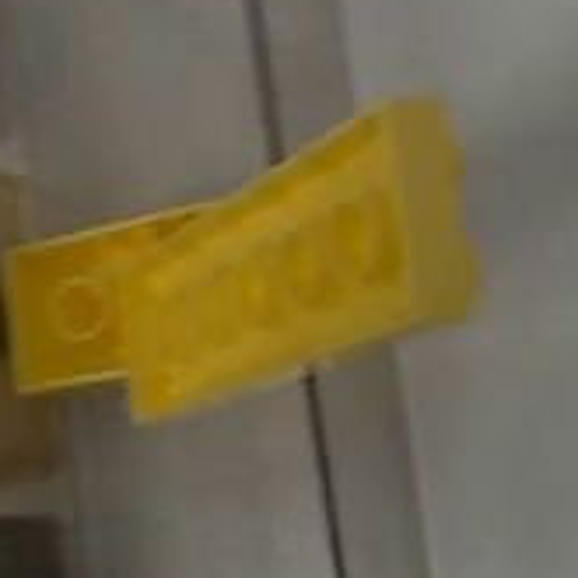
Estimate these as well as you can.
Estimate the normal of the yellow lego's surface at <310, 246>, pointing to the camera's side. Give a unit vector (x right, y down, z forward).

[-0.88, -0.01, -0.48]

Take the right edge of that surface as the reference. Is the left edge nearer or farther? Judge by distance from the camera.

farther

